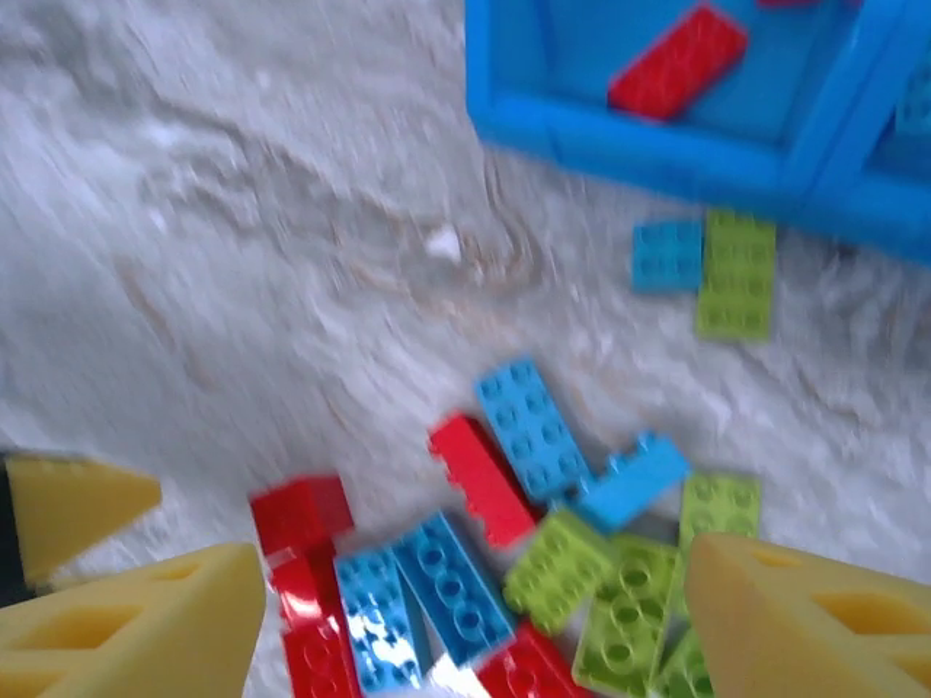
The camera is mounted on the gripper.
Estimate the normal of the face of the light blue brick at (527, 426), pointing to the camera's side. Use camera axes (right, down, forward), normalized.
x=-0.24, y=-0.20, z=-0.95
